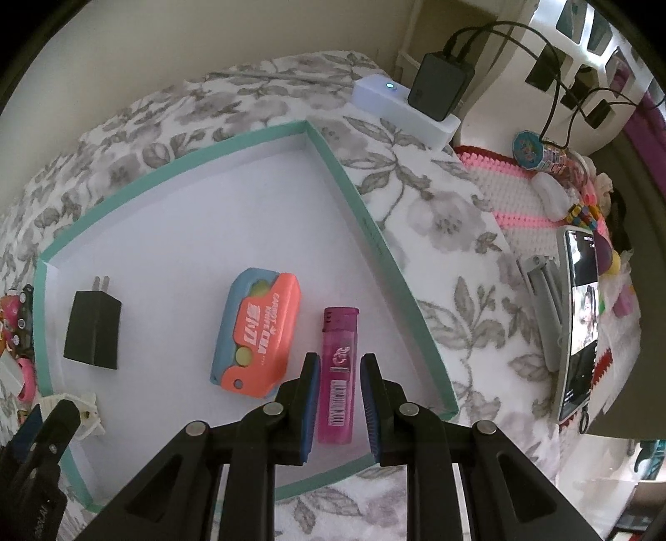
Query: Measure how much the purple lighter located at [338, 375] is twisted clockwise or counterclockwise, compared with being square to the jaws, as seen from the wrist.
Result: clockwise by 2°
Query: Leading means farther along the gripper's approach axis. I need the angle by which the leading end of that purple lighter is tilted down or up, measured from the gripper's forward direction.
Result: up by 59°
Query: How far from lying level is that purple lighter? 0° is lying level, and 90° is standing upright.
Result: 1°
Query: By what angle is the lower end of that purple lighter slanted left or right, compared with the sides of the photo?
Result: left by 2°
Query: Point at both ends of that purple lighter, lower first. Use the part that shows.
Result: [335, 444] and [340, 307]
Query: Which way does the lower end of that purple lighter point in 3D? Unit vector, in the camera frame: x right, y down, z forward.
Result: x=-0.04, y=0.93, z=-0.36
